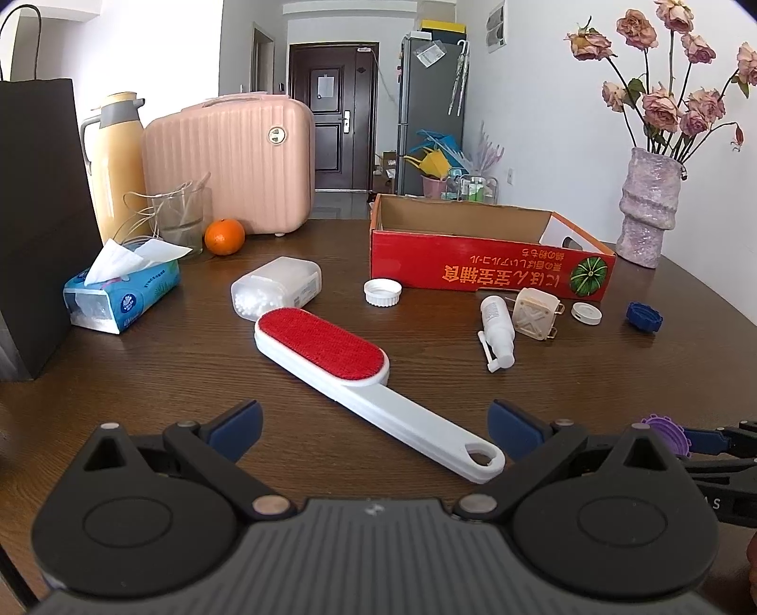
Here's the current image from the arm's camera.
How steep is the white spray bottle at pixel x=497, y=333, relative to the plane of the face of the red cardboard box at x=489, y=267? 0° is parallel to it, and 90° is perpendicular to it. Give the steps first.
Ends: upper x=493, y=295; lower x=501, y=371
Axis, lower to upper (right, down, forward): x=0.16, y=-0.66, z=0.73
Other normal: x=-0.04, y=0.53, z=-0.85
Result: 78 degrees
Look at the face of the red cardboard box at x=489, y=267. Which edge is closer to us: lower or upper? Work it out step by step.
Normal (right, down, forward): x=-0.04, y=0.53, z=-0.85
Result: upper
